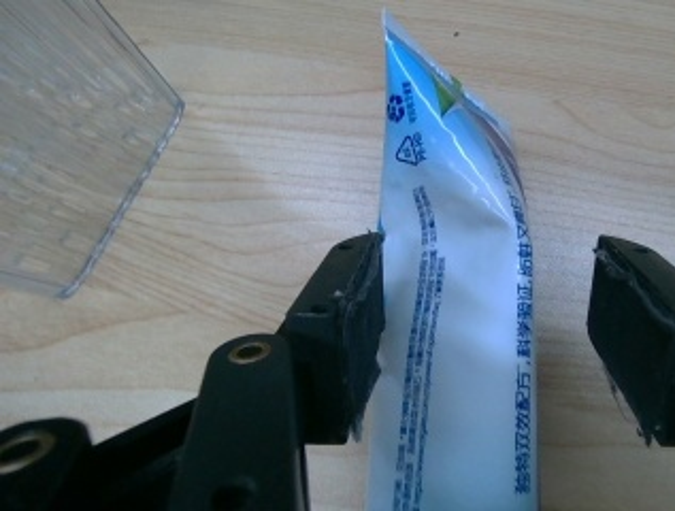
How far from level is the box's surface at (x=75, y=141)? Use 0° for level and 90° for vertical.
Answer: 88 degrees
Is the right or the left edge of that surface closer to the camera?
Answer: the left edge
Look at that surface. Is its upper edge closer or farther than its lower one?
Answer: closer
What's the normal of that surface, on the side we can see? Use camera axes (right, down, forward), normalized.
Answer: x=0.89, y=0.30, z=-0.35
